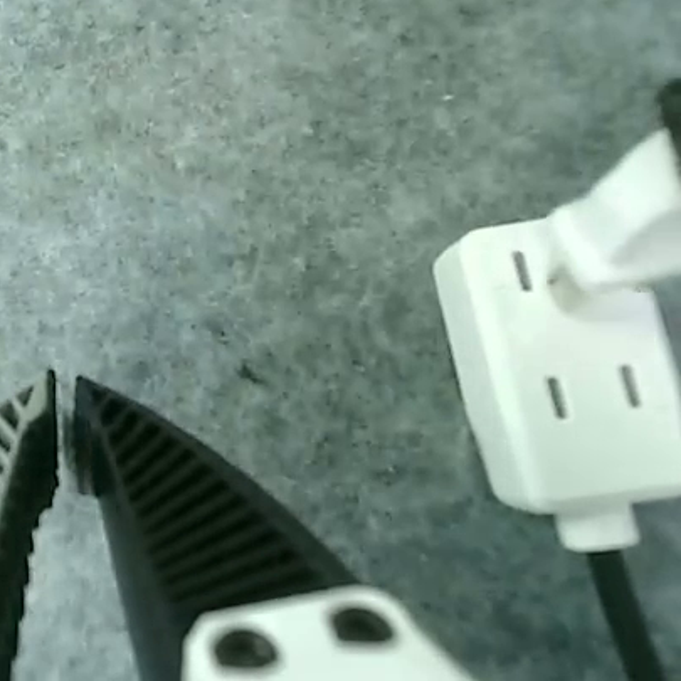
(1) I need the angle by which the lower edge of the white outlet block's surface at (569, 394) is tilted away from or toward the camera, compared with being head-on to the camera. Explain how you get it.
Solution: Normal (right, down, forward): (0.07, -0.11, -0.99)
Result: toward by 3°
